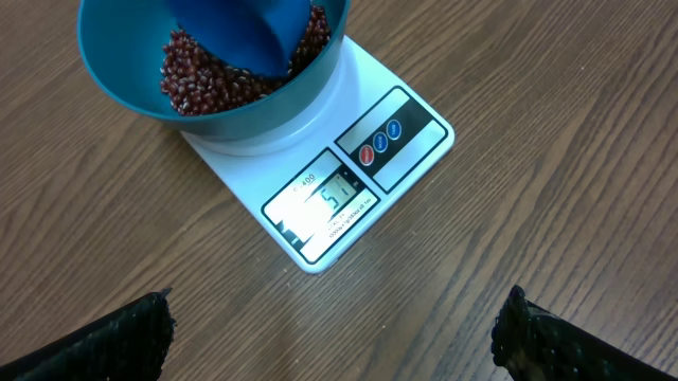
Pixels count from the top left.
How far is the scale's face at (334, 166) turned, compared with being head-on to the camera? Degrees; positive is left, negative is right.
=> 3
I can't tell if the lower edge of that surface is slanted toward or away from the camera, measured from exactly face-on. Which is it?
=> toward
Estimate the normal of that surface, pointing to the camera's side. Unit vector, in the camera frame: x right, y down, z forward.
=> [-0.03, -0.22, -0.97]
